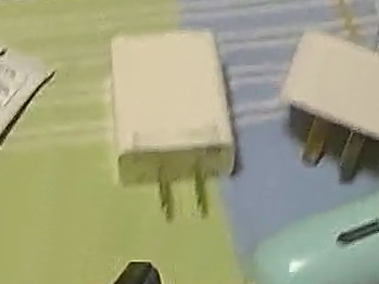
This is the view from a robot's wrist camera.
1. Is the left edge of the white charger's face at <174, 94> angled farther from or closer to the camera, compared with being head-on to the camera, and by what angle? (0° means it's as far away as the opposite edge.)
Farther by 1°
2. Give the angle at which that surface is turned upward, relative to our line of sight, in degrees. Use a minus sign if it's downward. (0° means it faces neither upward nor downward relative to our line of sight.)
33
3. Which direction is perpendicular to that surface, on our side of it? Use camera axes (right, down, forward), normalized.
(0.00, -0.50, -0.87)
